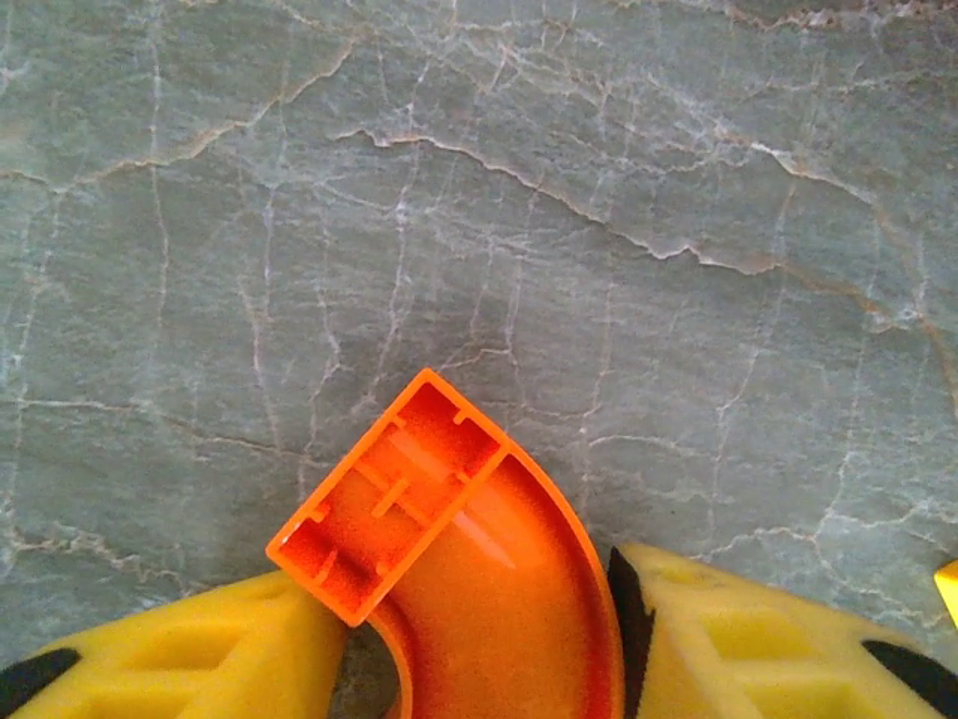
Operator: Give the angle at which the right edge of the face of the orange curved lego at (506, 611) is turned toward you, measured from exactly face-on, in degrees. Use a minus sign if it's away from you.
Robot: -3
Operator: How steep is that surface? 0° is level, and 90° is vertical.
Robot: 7°
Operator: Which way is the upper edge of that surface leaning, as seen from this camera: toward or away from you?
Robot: toward
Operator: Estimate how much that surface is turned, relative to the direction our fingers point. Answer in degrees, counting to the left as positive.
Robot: -1
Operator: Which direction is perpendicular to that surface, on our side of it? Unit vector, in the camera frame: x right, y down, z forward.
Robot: x=0.00, y=0.07, z=-1.00
